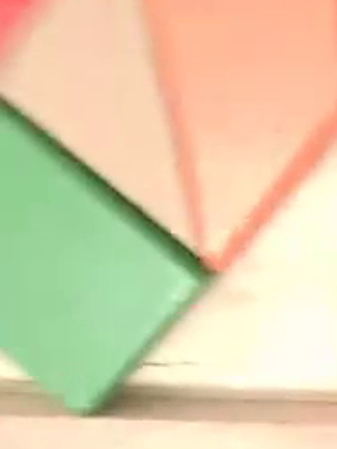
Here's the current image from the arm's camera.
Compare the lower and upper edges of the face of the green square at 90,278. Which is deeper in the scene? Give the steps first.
Normal (right, down, forward): x=-0.43, y=0.28, z=-0.86
Result: lower
